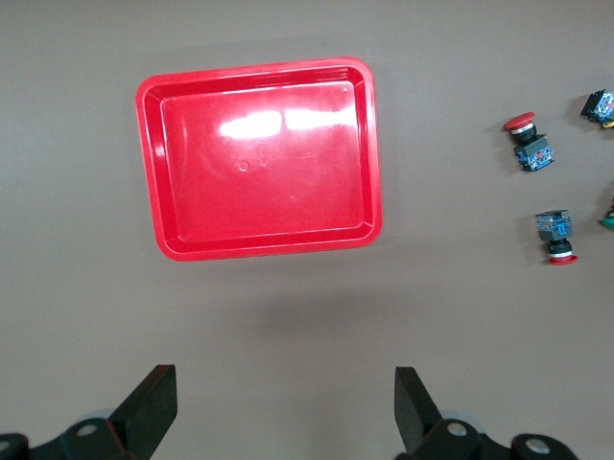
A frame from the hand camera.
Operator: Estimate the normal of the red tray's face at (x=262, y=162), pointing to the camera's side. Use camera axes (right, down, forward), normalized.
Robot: [-0.03, 0.15, -0.99]
